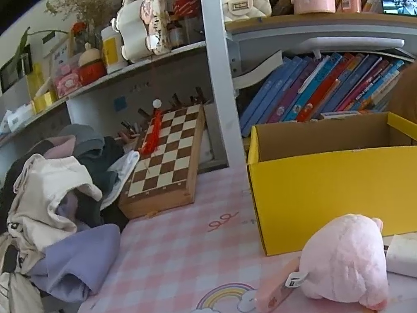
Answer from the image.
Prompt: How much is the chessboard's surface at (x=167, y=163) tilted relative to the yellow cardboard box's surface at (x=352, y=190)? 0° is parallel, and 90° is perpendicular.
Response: 66 degrees.

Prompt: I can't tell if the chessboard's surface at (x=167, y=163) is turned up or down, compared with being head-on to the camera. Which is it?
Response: Up.

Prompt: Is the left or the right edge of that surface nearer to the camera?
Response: The right edge.

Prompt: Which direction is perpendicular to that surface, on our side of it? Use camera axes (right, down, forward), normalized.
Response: x=-0.29, y=-0.72, z=-0.63

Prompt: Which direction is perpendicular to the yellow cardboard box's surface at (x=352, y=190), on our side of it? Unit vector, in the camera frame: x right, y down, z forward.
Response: x=-0.13, y=0.31, z=-0.94

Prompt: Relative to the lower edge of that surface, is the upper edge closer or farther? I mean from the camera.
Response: Closer.

